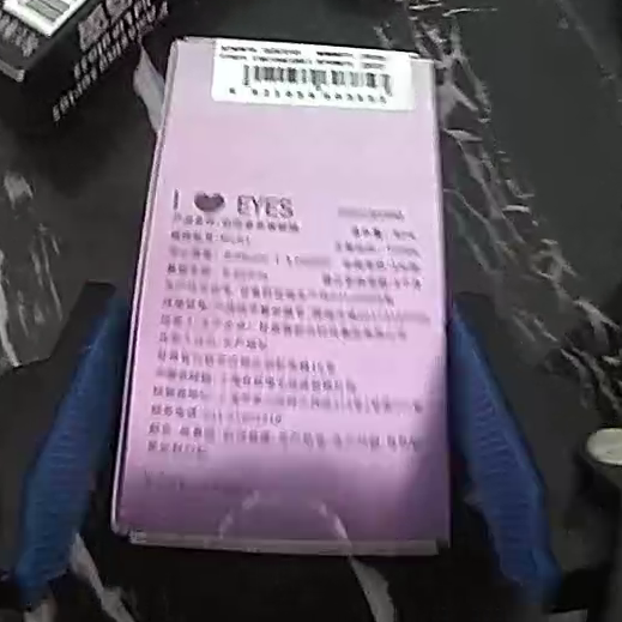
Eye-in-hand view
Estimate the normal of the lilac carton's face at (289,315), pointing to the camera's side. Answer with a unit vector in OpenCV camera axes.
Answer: [0.10, -0.27, -0.96]
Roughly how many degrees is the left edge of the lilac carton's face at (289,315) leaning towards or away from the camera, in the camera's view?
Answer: towards by 4 deg
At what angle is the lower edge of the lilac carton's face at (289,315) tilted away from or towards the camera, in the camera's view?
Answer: towards by 15 deg
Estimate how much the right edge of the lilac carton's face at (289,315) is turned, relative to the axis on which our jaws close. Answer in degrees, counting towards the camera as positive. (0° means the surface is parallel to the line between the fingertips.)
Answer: -3
